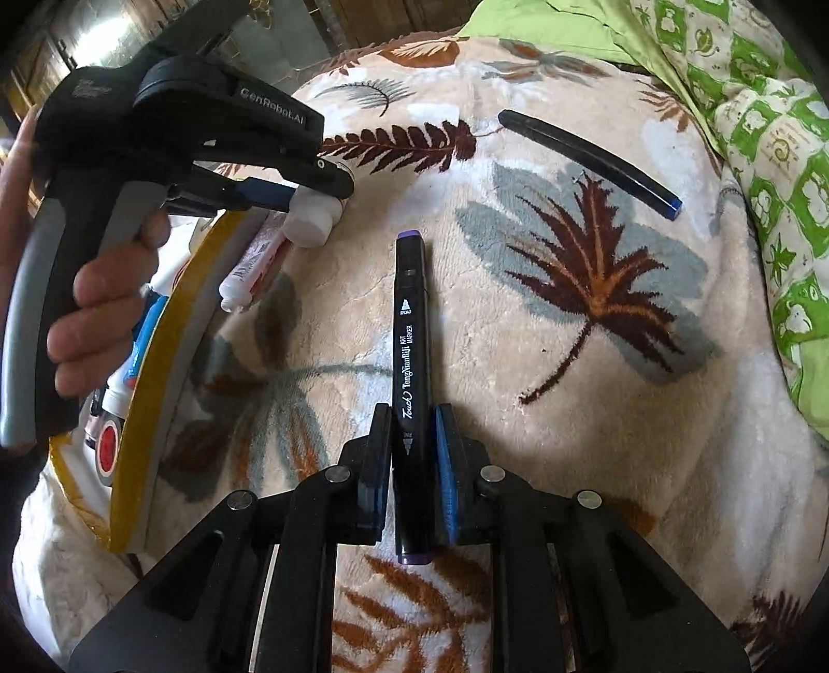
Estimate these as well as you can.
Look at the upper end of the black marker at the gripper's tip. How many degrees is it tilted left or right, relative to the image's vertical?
Left by 1°
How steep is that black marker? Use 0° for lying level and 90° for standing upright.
0°
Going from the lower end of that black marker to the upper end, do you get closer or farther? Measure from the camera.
Farther
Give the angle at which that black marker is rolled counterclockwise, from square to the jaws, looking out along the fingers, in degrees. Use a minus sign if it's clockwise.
2
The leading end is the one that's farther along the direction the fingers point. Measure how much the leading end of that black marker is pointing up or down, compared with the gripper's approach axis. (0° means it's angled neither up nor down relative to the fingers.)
Up by 49°
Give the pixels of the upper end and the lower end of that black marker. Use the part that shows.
409,230 and 416,564
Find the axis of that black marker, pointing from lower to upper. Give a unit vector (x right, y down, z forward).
(-0.02, -0.89, 0.45)
